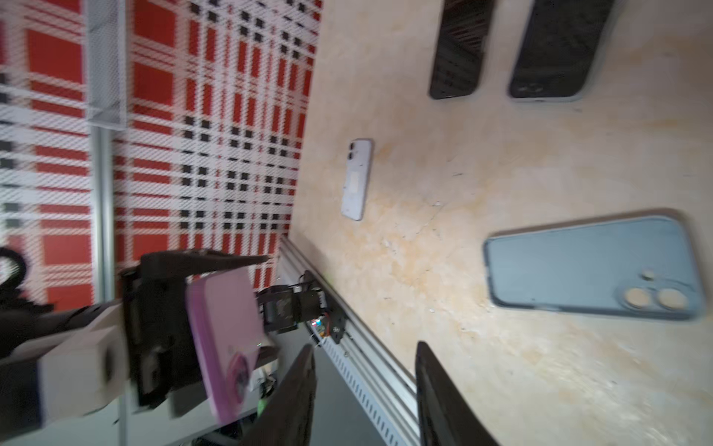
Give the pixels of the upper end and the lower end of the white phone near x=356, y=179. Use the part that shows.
x=362, y=137 and x=350, y=219
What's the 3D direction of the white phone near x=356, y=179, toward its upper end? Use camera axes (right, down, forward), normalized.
(0.16, -0.97, -0.20)
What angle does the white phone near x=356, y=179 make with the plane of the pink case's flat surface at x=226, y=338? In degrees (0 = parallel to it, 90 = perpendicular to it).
22°
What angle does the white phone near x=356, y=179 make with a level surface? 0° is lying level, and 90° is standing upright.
1°
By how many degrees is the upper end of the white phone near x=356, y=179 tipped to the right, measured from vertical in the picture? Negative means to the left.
9
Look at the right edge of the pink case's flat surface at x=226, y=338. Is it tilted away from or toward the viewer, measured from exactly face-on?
away
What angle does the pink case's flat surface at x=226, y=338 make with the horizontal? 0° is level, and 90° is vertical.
28°
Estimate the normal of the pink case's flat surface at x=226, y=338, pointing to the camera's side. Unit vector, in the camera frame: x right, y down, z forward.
(0.93, -0.28, 0.24)
